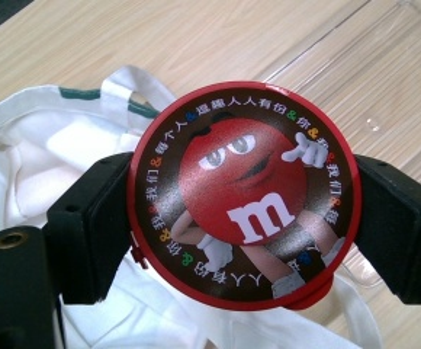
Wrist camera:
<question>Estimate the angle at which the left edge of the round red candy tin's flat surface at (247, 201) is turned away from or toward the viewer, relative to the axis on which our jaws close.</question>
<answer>Away from the viewer by 1 degree.</answer>
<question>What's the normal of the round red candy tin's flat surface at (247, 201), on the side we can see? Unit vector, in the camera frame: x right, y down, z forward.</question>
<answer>(-0.04, -0.18, -0.98)</answer>
